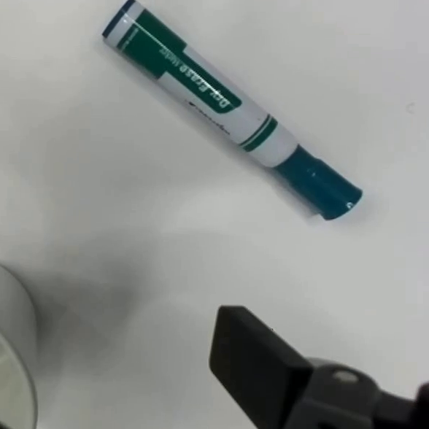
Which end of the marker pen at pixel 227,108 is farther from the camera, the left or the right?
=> the right end
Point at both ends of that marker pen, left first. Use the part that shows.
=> 116,14 and 348,210
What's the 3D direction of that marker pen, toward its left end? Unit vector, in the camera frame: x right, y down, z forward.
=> [-0.70, -0.63, -0.33]
